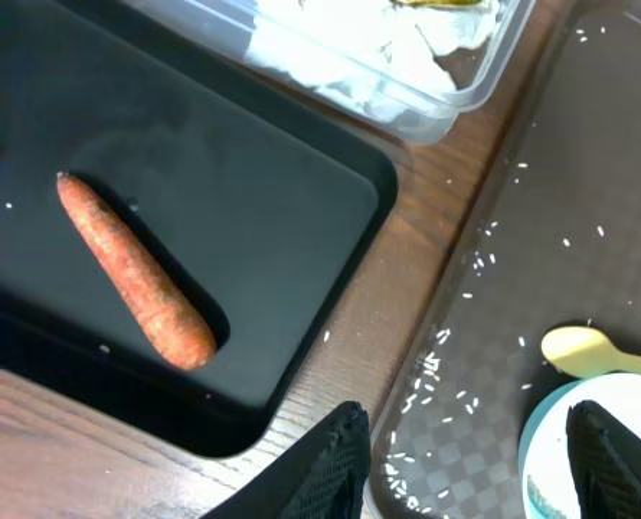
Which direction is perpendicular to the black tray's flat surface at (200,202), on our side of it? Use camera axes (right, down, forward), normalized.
(-0.09, -0.09, -0.99)
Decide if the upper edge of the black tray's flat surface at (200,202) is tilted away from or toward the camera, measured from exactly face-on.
away
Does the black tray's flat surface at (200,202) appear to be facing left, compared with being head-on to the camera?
yep
